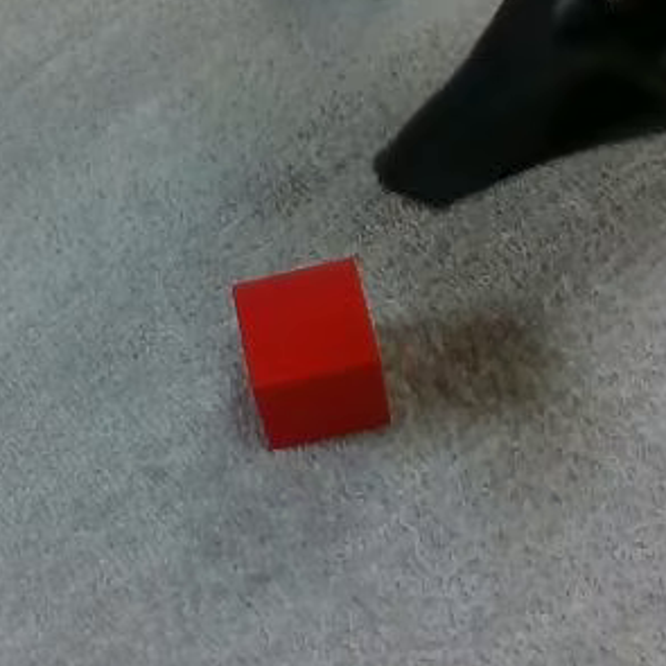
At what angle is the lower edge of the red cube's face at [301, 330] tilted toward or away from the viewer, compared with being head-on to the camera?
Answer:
33 deg toward the viewer.
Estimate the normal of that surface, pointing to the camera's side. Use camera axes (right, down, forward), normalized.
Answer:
[-0.11, -0.54, -0.84]
